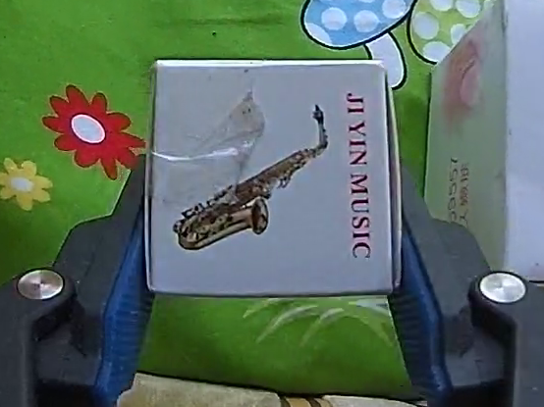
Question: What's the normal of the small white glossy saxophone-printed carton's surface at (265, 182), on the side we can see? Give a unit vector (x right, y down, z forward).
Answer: [0.01, -0.05, -1.00]

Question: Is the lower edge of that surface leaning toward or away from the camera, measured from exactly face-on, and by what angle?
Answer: toward the camera by 5°

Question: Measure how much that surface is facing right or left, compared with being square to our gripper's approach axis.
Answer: left by 1°

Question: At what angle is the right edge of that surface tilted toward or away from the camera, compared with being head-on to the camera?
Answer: 0°

